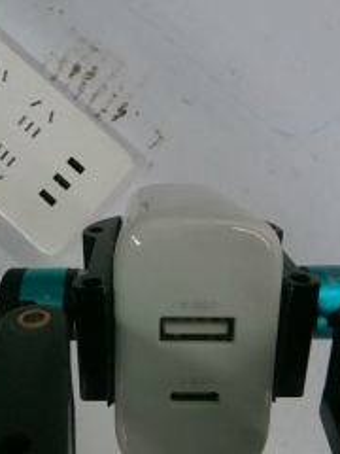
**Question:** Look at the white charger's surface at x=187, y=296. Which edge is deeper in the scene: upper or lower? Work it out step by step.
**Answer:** Normal (right, down, forward): x=0.05, y=0.22, z=-0.97
Result: the lower edge

